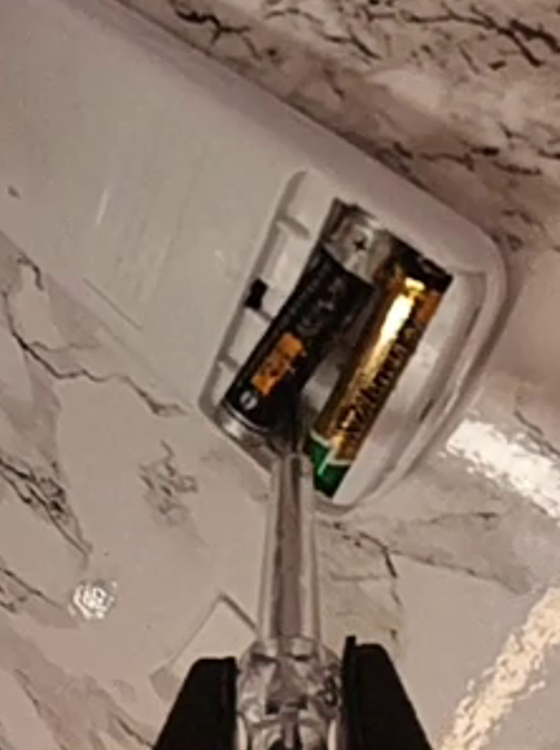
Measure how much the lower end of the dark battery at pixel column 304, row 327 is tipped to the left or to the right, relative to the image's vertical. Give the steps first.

Ends: lower column 235, row 437; upper column 373, row 217
Result: To the left by 32 deg.

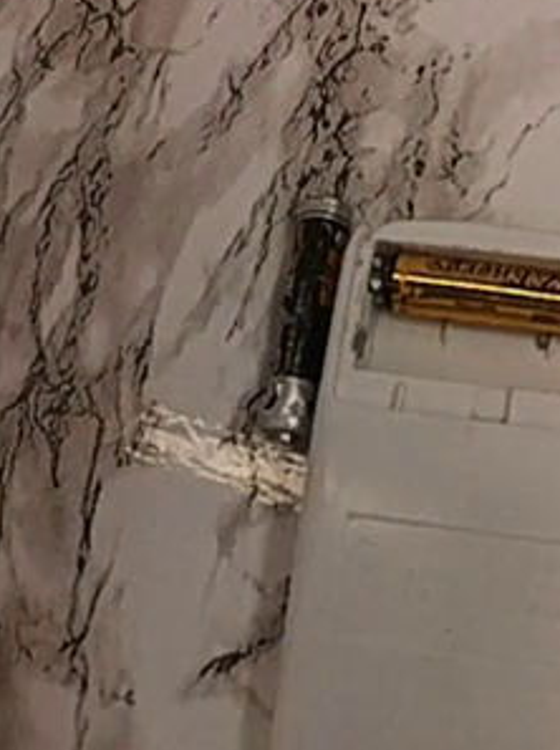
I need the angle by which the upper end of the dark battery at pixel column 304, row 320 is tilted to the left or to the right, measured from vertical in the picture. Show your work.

Ends: upper column 328, row 197; lower column 283, row 444
Result: To the right by 11 deg.

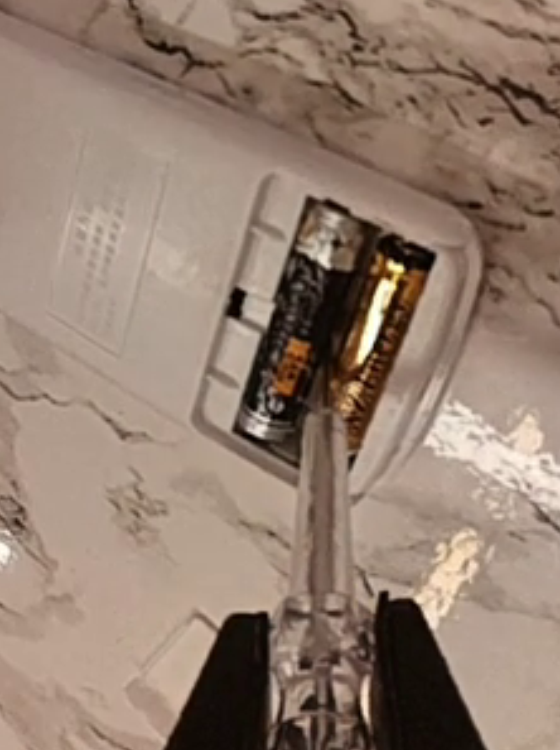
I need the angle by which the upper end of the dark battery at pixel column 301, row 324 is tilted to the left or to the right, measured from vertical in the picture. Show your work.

Ends: upper column 348, row 208; lower column 254, row 439
Result: To the right by 22 deg.

